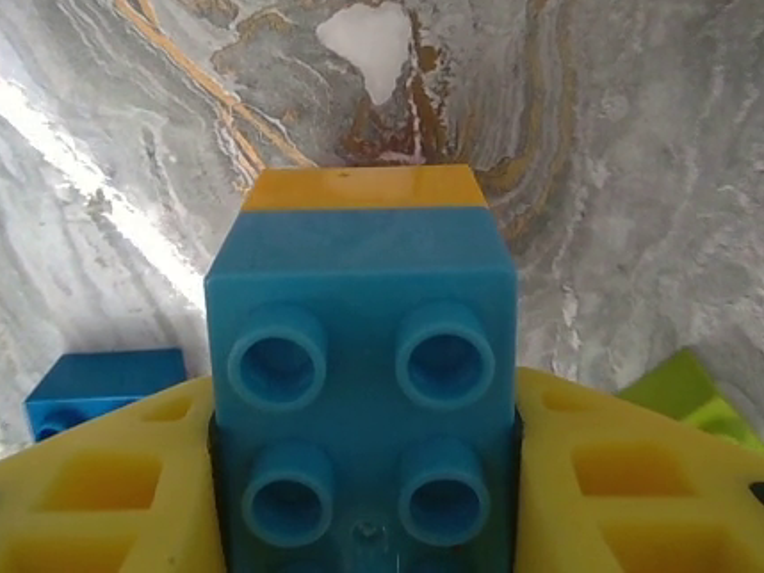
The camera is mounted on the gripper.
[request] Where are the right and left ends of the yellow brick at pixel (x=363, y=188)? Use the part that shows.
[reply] (x=484, y=184) and (x=242, y=192)
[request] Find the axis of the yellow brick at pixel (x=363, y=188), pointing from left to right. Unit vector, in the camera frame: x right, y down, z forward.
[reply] [1.00, -0.03, 0.04]
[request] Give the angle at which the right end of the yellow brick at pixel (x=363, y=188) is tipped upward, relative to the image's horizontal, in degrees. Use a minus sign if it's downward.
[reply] 2
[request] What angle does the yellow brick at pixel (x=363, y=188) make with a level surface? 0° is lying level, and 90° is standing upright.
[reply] 4°
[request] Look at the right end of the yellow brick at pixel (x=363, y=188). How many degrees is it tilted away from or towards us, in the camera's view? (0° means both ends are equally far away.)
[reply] 1° away from us
